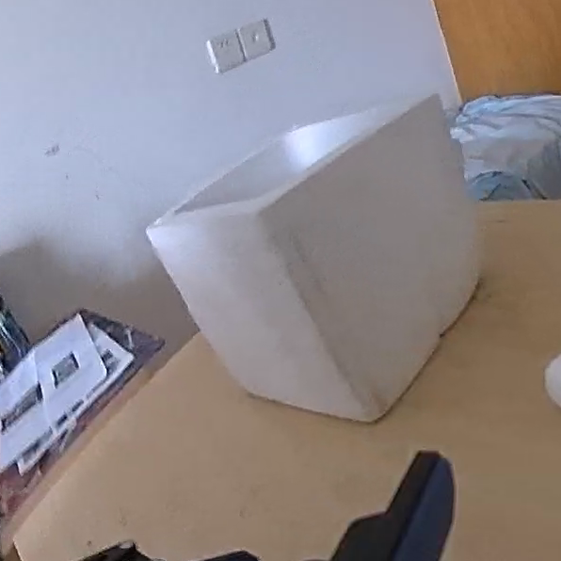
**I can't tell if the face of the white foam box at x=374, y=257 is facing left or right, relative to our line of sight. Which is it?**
Right.

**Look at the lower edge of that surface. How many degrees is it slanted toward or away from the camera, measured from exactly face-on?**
1 deg away.

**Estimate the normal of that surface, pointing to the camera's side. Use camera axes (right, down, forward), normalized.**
x=0.58, y=0.03, z=-0.81

